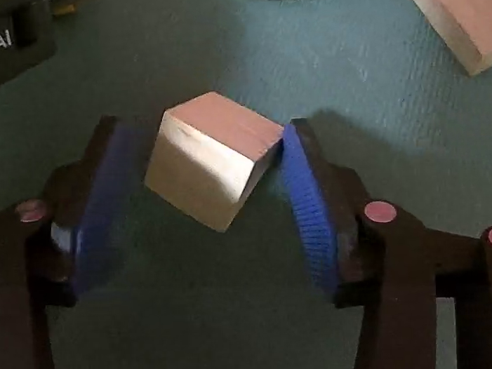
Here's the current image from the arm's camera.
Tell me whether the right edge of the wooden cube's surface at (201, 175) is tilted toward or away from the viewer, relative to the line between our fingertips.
Toward.
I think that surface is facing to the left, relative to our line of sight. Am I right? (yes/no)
Yes.
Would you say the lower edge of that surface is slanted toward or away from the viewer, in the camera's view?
Away.
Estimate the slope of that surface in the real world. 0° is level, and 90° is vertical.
49°.
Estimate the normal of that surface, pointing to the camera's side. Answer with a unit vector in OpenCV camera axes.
x=-0.42, y=0.47, z=-0.78
